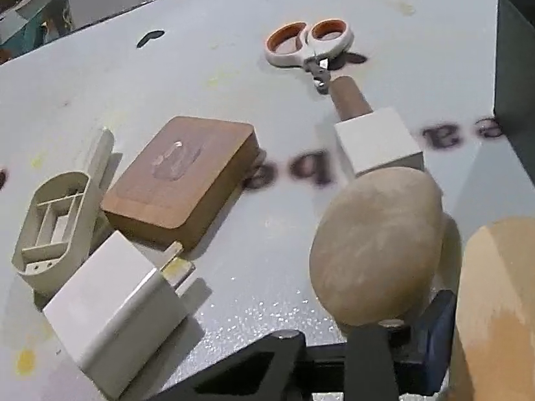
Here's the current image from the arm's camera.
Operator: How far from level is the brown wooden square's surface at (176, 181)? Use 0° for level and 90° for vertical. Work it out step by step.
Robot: Normal (right, down, forward): x=-0.27, y=-0.70, z=-0.66
Up: x=-0.30, y=-0.69, z=-0.66
Result: 2 deg
